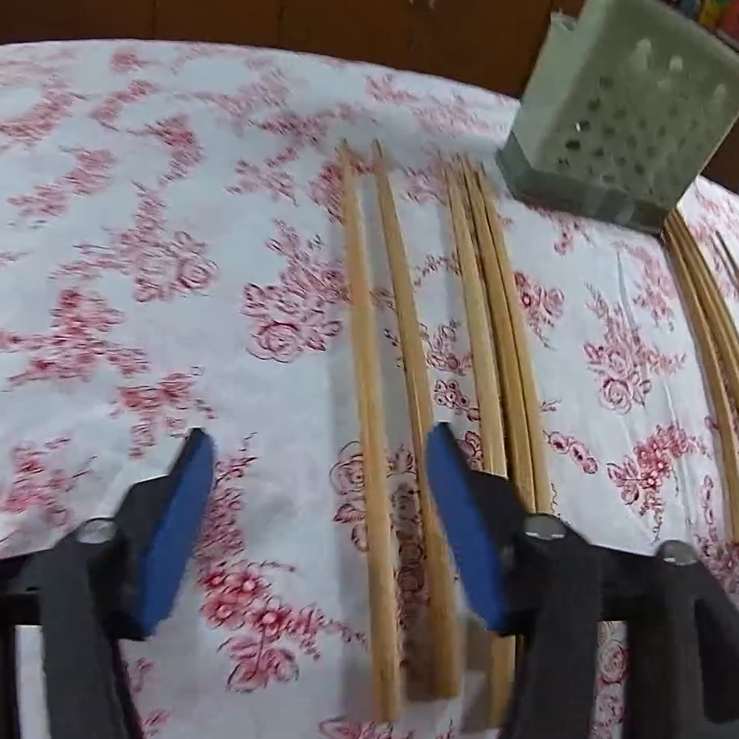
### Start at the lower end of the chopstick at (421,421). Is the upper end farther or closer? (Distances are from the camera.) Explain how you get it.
Ends: upper (374,142); lower (446,698)
Axis, lower to upper (right, down, forward): (-0.07, -0.85, 0.52)
Result: farther

